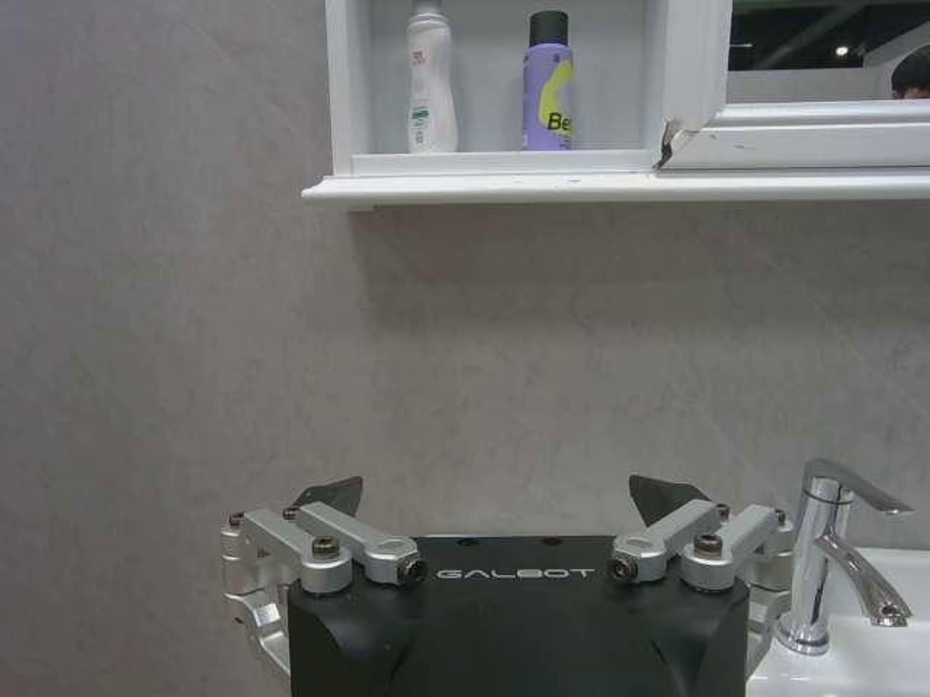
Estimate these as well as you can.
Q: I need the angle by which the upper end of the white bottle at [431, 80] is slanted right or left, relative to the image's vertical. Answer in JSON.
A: {"direction": "left", "degrees": 2}
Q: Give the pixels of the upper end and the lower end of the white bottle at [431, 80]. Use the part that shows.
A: [428, 0] and [434, 152]
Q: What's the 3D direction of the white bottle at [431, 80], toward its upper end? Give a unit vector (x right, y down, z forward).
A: x=-0.03, y=-0.99, z=-0.15
